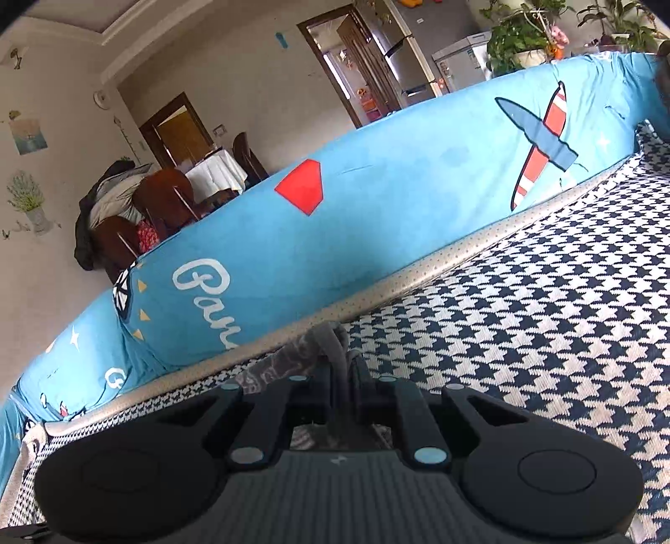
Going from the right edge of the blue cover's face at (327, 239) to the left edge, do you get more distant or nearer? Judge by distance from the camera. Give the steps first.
Normal (right, down, forward): (-0.11, 0.16, -0.98)
Result: More distant.
